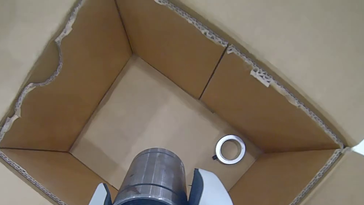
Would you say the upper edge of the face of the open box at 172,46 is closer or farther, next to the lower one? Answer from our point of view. closer
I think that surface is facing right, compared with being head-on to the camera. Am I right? no
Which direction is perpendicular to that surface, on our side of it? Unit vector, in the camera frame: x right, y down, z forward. [-0.58, 0.77, -0.28]
